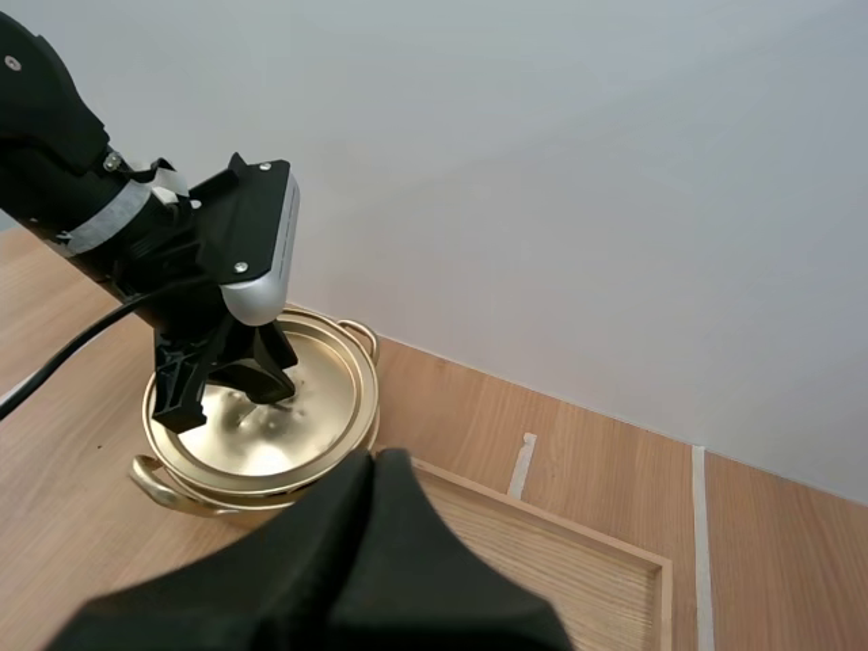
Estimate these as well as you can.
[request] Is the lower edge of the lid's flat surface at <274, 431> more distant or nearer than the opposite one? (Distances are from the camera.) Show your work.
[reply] Normal (right, down, forward): x=0.10, y=-0.71, z=-0.69
Result: Nearer.
